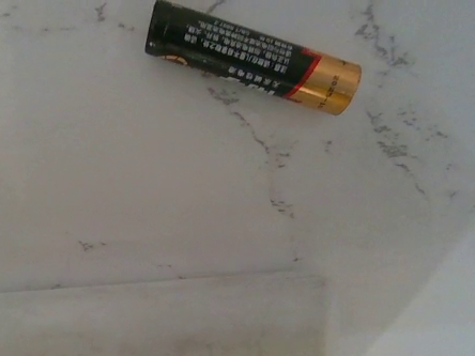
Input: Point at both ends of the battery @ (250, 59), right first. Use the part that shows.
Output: (353, 95) and (150, 25)
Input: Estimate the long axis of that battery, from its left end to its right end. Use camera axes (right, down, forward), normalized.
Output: x=0.93, y=0.32, z=0.18
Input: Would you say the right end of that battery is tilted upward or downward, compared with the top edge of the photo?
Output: down
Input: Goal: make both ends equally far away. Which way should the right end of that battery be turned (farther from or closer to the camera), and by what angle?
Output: turn it closer to the camera by 7 degrees
